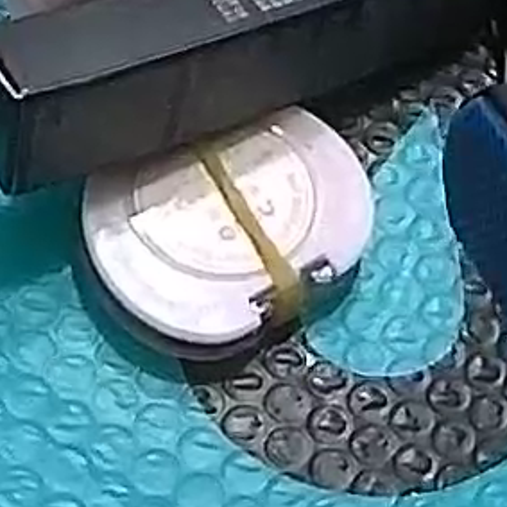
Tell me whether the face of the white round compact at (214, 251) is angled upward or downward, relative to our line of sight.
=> upward
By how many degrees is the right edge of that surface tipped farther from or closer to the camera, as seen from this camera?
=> farther from the camera by 10°
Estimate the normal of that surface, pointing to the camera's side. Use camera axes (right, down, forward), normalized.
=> [0.18, -0.43, -0.89]
